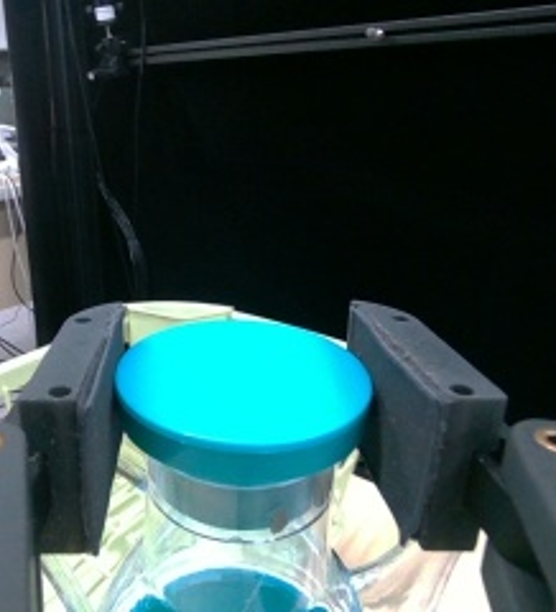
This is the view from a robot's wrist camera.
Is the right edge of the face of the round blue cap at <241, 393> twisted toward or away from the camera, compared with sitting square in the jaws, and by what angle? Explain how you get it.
Normal (right, down, forward): x=0.06, y=-0.93, z=-0.36
Line between the fingertips: x=0.99, y=0.00, z=0.15
Result: 1° away from the camera
